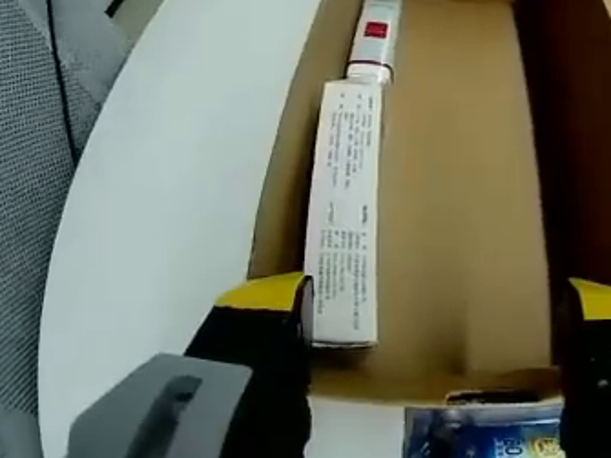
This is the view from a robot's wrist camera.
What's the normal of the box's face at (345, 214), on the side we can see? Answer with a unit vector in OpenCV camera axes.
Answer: x=-0.15, y=-0.30, z=-0.94
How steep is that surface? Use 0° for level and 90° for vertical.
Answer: 2 degrees.
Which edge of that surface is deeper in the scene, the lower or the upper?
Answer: Upper.
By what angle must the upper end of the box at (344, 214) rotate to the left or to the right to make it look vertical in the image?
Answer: Turn it 2 degrees left.
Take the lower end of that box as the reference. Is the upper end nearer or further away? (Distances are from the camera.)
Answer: Further away.
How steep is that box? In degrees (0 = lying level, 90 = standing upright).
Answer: 0 degrees.
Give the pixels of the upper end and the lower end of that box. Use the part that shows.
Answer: (351, 81) and (343, 346)
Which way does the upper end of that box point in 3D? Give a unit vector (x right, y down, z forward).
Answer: x=0.08, y=-0.95, z=0.29
